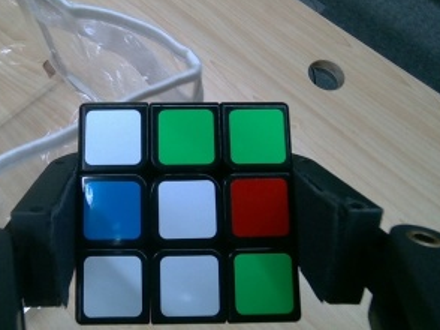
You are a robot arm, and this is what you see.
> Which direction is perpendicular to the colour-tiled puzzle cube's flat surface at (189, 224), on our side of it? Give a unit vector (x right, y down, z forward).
x=0.20, y=-0.12, z=-0.97
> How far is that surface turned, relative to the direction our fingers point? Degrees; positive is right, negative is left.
-1
